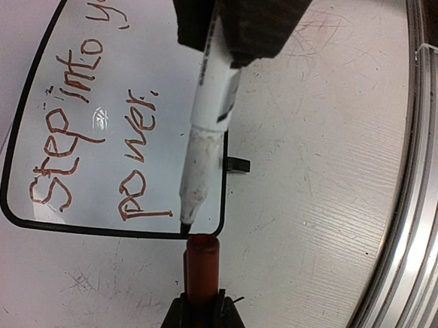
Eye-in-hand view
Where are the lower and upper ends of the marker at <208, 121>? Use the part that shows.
<188, 234> and <229, 7>
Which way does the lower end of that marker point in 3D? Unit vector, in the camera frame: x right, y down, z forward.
[-0.19, 0.90, 0.39]
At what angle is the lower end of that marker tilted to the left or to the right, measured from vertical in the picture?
10 deg to the left
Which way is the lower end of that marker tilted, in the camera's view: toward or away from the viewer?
away from the viewer
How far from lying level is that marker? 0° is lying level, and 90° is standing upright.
34 deg
